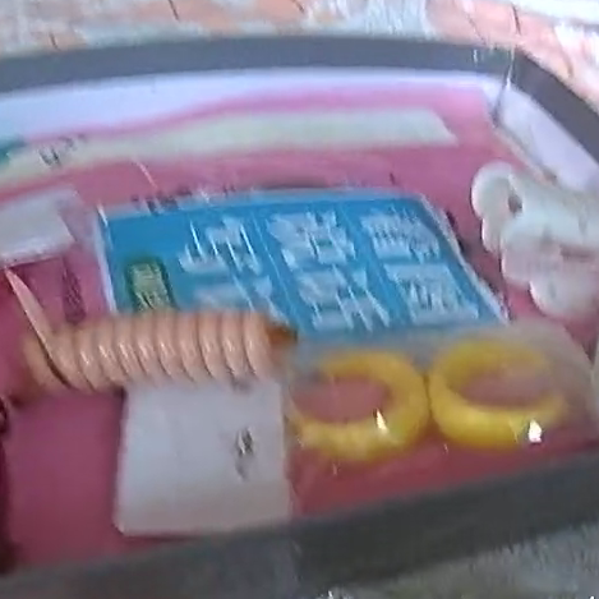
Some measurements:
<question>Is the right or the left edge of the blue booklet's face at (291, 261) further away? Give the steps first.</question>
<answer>Normal (right, down, forward): (0.14, -0.74, -0.66)
Result: right</answer>
